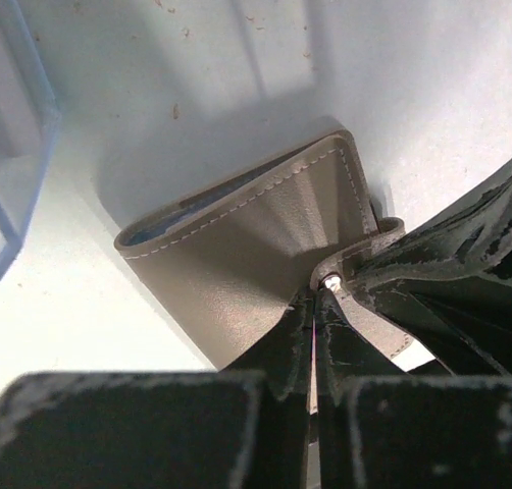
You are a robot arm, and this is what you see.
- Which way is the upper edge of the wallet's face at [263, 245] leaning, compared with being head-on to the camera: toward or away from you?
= Toward.
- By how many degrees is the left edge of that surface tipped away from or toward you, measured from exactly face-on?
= 18 deg toward.
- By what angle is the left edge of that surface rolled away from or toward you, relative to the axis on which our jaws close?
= 23 deg toward.
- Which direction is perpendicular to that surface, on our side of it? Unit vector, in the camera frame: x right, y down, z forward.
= (0.26, 0.45, -0.85)
